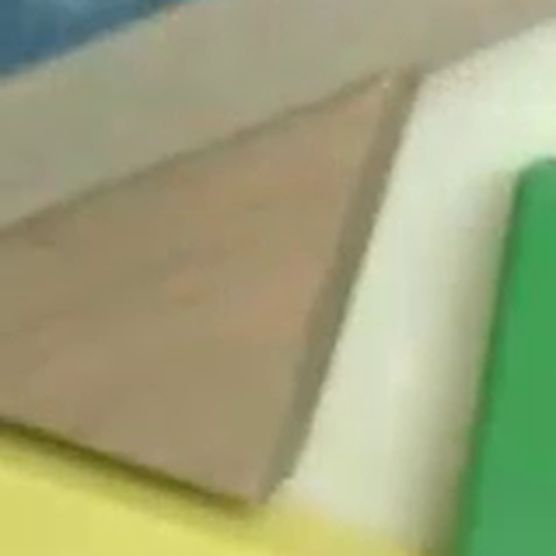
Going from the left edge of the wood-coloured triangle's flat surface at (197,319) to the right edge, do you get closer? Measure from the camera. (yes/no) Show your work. Normal (right, down, forward): x=-0.40, y=0.24, z=-0.88
Result: yes
